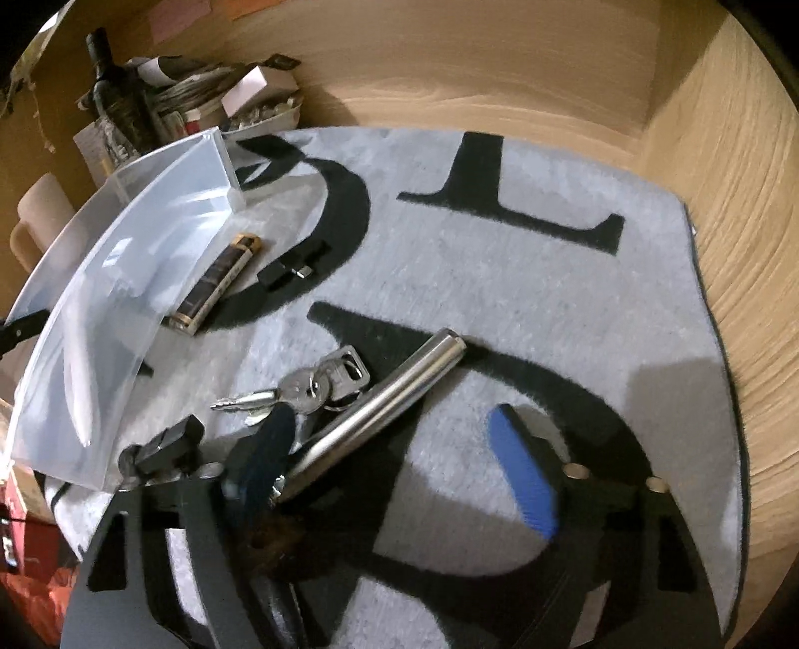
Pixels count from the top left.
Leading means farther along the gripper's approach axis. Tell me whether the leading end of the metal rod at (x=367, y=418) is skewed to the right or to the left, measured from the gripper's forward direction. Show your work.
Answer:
Ends: right (x=459, y=335); left (x=272, y=495)
Axis, left to right (right, down, forward): [0.72, -0.58, 0.39]
Fingers: [-0.03, -0.23, 0.97]
Result: right
